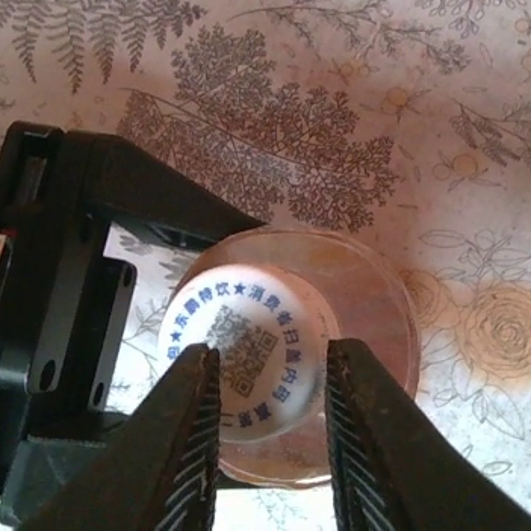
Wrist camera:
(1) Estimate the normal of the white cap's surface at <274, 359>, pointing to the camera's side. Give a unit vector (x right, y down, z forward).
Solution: [-0.09, -0.03, -1.00]
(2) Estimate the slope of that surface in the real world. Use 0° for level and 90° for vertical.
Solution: 8 degrees
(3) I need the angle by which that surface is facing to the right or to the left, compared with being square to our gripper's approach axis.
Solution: Left by 6 degrees
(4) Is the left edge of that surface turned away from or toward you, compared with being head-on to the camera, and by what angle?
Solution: Away by 5 degrees
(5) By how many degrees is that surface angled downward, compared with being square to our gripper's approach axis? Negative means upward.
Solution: -37
